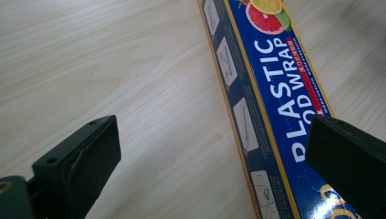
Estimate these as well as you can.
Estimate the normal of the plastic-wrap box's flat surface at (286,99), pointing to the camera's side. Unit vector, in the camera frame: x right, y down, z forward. [0.16, -0.34, -0.93]
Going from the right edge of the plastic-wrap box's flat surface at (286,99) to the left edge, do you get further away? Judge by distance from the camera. no
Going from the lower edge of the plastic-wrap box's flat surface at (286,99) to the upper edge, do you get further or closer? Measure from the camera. further
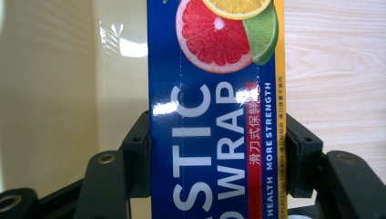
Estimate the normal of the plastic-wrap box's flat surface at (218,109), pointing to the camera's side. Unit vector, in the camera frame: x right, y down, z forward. [0.02, -0.02, -1.00]
